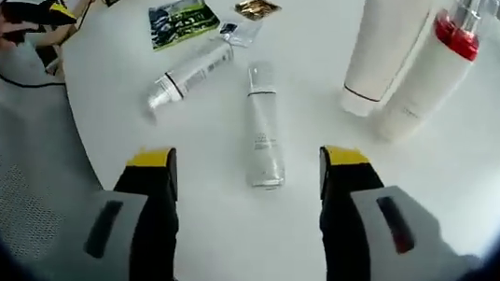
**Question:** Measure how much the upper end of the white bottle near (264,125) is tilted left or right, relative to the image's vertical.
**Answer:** 3 degrees left

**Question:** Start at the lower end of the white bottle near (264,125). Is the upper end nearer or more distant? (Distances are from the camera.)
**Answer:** more distant

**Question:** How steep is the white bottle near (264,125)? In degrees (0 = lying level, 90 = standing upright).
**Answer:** 0 degrees

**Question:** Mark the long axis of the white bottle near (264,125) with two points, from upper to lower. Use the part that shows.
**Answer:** (260,61) and (267,188)

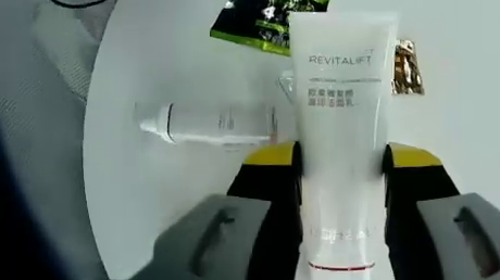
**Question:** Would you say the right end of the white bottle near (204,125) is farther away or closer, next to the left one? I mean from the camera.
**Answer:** closer

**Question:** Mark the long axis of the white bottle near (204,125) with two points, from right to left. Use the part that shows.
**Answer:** (274,126) and (136,118)

